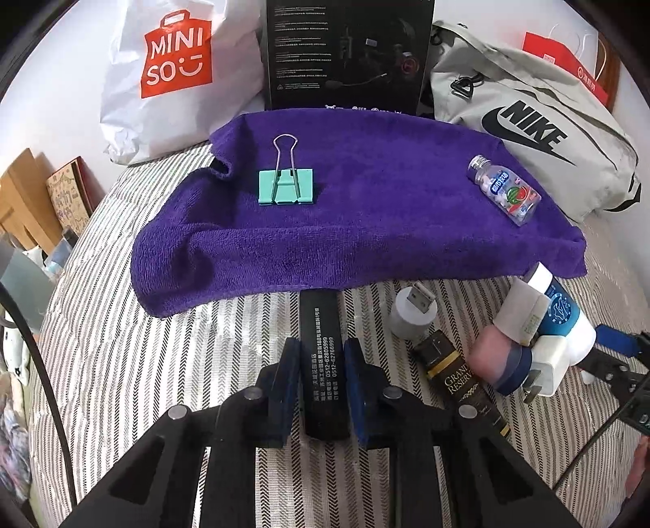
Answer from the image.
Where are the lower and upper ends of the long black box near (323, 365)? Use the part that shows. (327, 441) and (318, 289)
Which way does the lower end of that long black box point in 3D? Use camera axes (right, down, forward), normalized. (0.06, 0.79, -0.61)
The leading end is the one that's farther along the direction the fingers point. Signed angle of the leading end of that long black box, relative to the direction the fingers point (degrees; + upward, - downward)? 41
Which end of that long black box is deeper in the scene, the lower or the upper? upper
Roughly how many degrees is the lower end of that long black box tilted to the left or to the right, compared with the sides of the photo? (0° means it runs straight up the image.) 3° right
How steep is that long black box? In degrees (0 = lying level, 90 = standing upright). 1°
